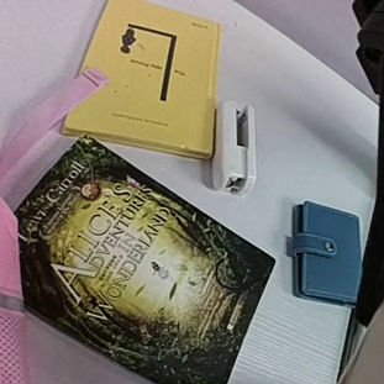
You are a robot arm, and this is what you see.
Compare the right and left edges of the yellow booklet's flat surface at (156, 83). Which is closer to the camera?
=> left
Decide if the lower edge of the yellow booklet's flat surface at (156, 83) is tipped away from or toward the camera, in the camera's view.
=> toward
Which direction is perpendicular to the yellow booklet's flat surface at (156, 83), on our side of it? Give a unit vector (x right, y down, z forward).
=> x=0.30, y=-0.51, z=-0.81
